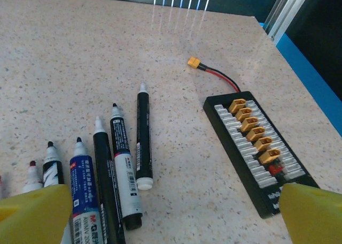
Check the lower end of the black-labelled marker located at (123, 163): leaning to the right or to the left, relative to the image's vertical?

to the right

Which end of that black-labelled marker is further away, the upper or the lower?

the upper end

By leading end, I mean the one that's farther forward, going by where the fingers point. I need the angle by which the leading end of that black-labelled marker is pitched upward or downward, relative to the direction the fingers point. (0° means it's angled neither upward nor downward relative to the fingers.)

upward by 28 deg

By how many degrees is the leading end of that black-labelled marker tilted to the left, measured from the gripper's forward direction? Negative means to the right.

18

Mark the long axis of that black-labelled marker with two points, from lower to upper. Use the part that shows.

(135, 229) and (114, 103)

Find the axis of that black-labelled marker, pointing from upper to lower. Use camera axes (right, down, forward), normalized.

[0.27, 0.79, -0.55]

